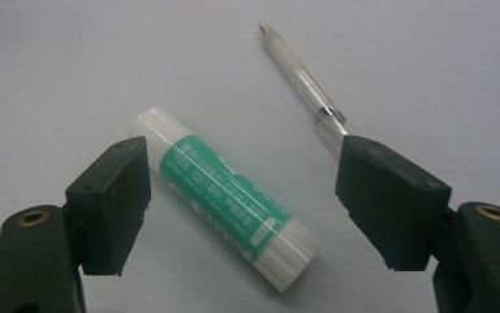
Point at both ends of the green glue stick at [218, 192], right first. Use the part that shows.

[302, 272] and [138, 116]

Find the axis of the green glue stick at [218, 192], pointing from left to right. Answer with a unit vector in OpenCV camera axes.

[0.73, 0.61, -0.32]

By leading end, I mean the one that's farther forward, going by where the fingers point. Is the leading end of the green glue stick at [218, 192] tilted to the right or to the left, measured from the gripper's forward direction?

to the left

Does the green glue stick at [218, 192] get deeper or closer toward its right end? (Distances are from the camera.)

closer

